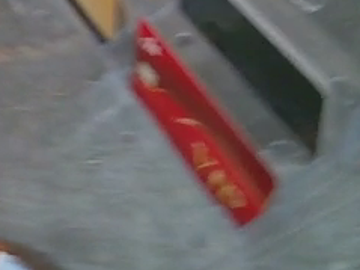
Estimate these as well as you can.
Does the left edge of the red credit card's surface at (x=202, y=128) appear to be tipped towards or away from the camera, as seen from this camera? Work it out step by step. Normal (right, down, forward): (-0.83, 0.36, -0.42)
Result: away from the camera
